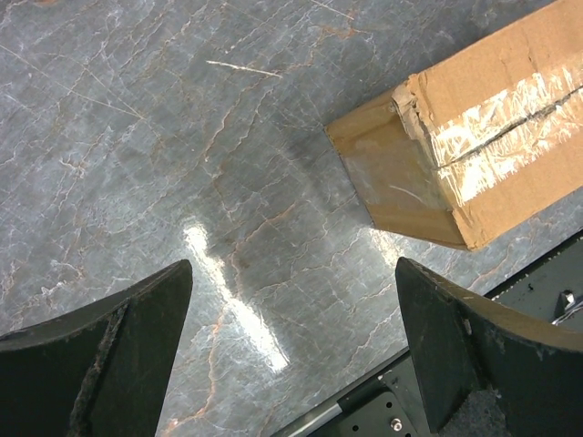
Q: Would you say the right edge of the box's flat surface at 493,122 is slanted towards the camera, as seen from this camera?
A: No.
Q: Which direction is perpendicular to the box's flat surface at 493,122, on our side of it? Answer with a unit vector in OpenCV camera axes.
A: (0.15, 0.06, -0.99)
